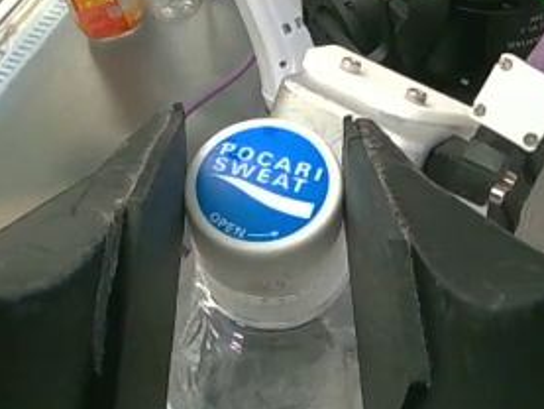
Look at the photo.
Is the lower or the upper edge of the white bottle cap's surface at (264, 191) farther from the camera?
Upper.
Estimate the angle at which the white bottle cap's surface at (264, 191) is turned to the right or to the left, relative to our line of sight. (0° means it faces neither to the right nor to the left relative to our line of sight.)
4 deg left.
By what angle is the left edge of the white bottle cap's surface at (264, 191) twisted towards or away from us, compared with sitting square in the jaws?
3 deg away.
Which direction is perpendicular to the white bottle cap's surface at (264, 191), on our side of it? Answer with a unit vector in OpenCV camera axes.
(-0.05, -0.46, -0.89)
